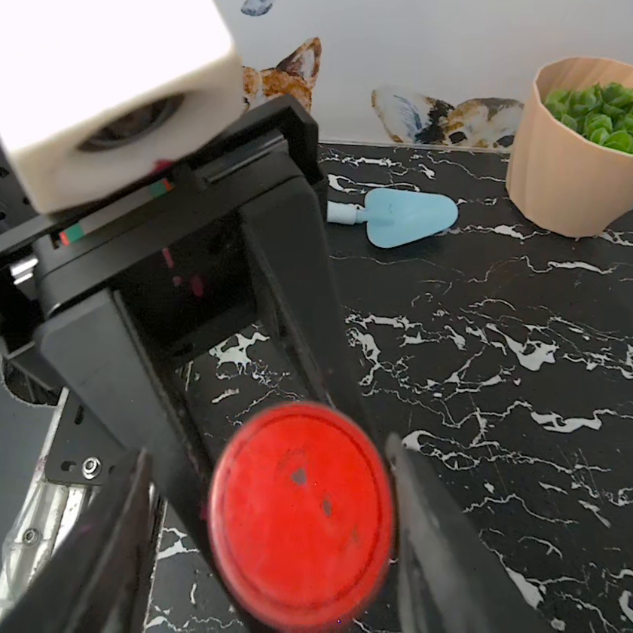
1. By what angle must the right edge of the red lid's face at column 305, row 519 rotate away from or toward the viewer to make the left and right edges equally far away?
turn it away from the viewer by 4°
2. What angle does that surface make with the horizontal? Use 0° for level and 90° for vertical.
10°
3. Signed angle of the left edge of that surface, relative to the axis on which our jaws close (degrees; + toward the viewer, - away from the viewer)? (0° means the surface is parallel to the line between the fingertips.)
-7
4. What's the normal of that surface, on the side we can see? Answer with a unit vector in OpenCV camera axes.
[-0.04, -0.36, -0.93]
